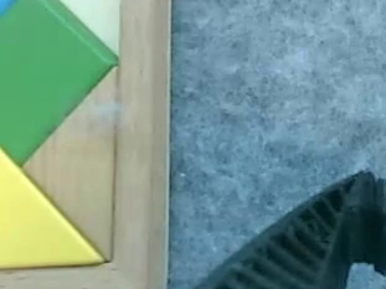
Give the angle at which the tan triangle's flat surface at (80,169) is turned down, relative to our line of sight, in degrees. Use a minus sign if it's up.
-5
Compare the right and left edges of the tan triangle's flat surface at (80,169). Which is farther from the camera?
the left edge
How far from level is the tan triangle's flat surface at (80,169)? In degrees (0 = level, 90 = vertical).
1 degree
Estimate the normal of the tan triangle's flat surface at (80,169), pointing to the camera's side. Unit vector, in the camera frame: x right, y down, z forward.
(-0.44, -0.09, -0.89)
